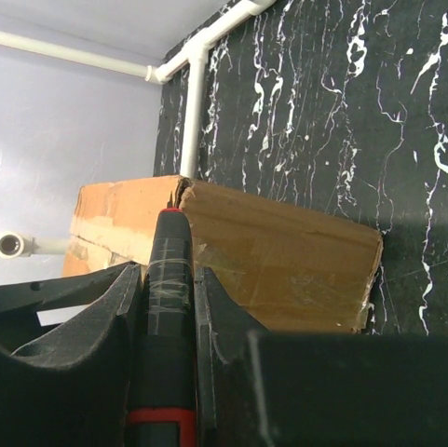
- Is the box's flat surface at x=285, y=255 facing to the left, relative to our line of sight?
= no
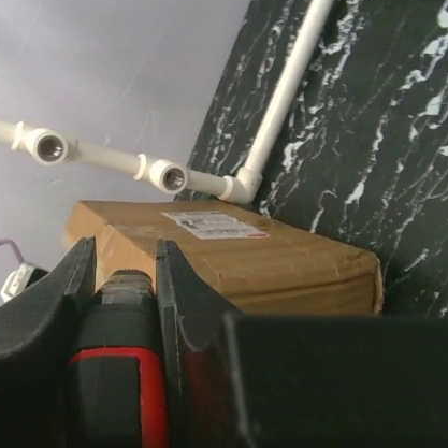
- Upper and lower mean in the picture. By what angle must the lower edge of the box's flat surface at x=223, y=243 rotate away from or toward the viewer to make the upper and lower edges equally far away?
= turn it away from the viewer by 75°
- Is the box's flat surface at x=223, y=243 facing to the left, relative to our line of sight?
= no
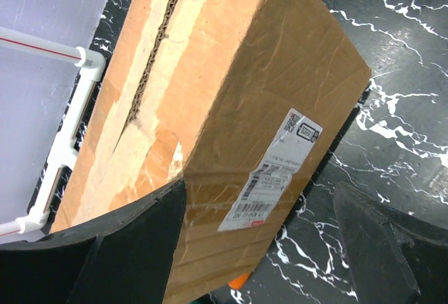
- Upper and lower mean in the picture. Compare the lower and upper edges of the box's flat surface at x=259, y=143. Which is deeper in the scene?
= the lower edge
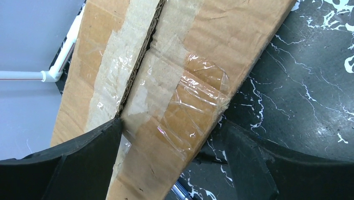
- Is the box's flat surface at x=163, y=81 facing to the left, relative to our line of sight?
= yes
